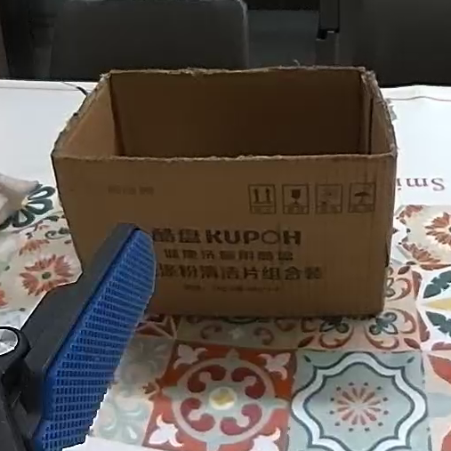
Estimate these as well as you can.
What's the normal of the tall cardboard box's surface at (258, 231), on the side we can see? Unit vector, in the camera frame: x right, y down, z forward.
(-0.10, 0.61, -0.79)
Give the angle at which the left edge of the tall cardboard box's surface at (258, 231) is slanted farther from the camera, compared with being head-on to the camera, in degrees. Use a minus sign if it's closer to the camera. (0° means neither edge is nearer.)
3
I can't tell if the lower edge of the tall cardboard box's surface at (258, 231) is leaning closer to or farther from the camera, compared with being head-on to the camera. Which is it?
Farther from the camera
